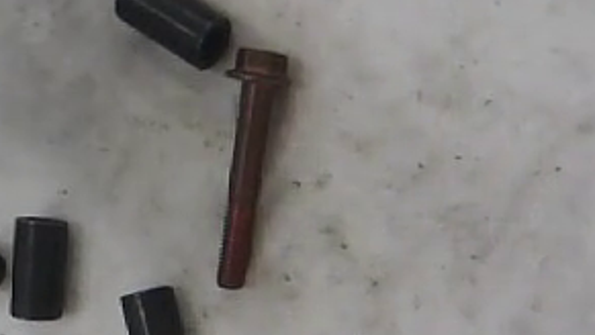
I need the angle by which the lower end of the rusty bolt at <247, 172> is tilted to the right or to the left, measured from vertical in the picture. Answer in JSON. {"direction": "left", "degrees": 8}
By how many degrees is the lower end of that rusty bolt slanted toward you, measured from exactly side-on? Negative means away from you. -7
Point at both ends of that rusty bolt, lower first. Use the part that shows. <231, 289> and <264, 50>
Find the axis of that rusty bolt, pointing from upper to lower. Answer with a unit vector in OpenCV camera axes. (-0.15, 0.98, 0.11)
